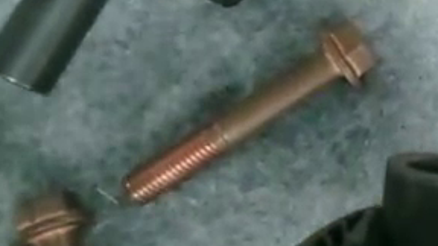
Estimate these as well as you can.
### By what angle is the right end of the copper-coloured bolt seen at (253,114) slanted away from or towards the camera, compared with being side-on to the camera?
7° towards the camera.

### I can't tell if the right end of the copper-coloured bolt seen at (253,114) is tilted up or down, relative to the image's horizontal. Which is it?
Up.

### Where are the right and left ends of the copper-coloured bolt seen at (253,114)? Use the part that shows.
(365,38) and (129,198)

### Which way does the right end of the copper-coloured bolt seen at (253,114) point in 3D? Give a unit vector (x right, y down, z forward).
x=0.80, y=-0.58, z=-0.16

